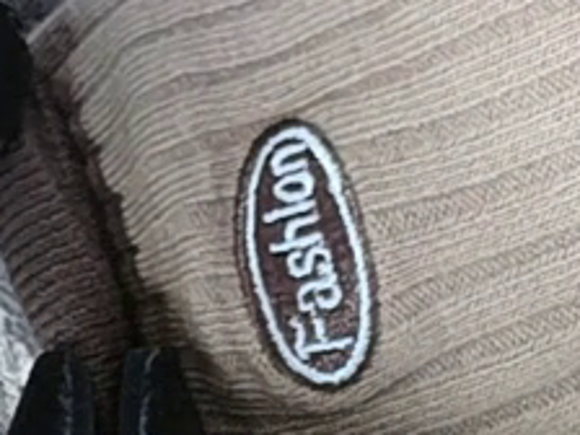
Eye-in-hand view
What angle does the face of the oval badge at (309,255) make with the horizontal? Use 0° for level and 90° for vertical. 3 degrees
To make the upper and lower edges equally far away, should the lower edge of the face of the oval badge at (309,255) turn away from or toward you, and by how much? turn it 4 degrees toward me
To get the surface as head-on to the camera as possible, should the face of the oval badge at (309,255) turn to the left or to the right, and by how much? turn it 28 degrees to the right
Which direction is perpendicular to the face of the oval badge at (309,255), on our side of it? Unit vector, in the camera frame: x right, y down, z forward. x=-0.49, y=0.02, z=-0.87
